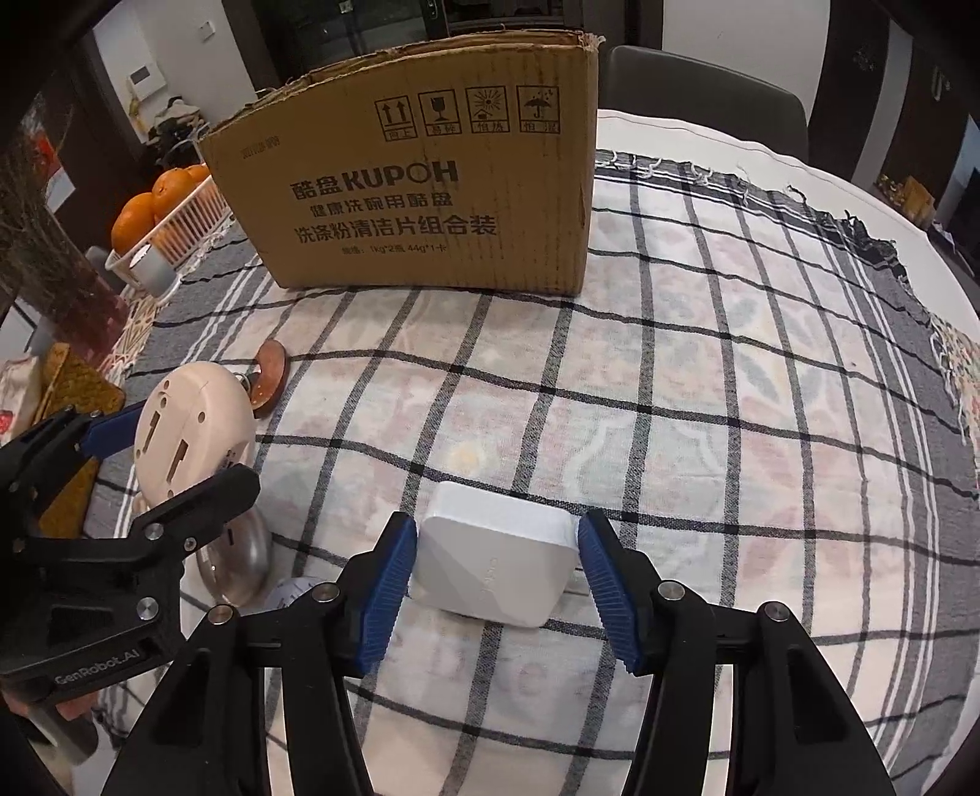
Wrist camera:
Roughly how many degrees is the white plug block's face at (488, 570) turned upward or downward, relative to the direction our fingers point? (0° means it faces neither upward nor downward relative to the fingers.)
down by 7 degrees
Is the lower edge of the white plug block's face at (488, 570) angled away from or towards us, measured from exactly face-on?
away
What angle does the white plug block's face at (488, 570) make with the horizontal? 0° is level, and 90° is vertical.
47 degrees
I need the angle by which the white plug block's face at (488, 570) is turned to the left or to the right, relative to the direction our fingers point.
left by 3 degrees
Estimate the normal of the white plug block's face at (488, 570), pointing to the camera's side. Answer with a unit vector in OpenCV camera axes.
x=-0.07, y=0.31, z=-0.95
